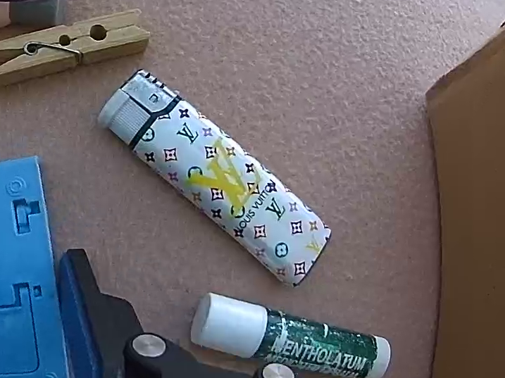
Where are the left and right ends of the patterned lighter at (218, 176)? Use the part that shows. (115, 91) and (314, 266)
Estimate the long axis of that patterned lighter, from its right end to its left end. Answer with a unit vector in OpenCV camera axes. (-0.75, -0.64, -0.15)
